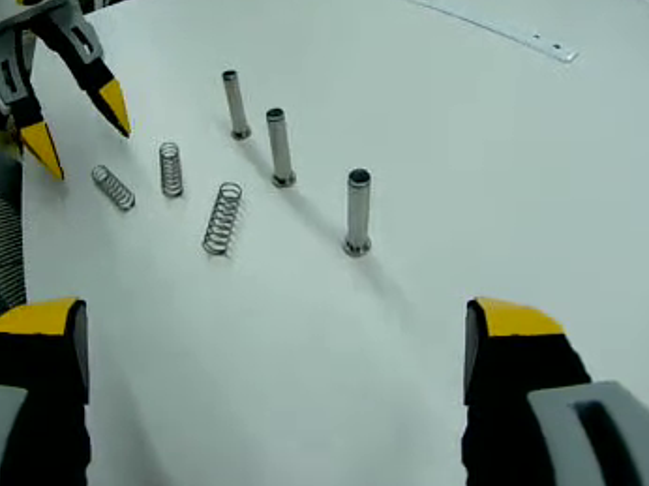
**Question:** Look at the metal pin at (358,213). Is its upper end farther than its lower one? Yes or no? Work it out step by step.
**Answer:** Ends: upper (358,169); lower (356,256)
Axis, lower to upper (right, down, forward): x=-0.04, y=-0.60, z=-0.80
Result: No.

